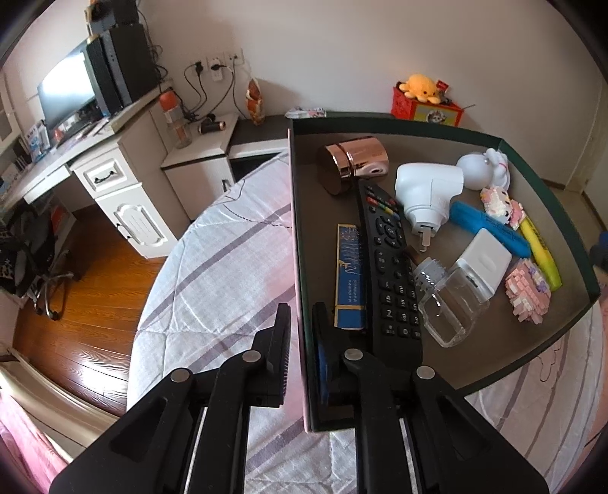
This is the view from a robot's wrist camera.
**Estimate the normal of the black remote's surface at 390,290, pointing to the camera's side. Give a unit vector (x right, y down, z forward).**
(0.33, -0.52, -0.79)

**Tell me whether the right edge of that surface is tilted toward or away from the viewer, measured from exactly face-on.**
Away from the viewer.

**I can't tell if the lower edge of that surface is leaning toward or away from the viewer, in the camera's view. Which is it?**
Toward the viewer.

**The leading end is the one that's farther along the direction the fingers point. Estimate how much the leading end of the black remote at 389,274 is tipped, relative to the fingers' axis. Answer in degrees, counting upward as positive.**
40

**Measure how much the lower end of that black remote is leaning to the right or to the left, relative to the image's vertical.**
6 deg to the right.

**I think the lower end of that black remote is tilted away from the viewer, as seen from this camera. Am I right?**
No.

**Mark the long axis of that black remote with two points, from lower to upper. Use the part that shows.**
395,372 and 373,176

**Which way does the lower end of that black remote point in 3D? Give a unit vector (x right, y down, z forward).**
(-0.08, 0.81, -0.58)

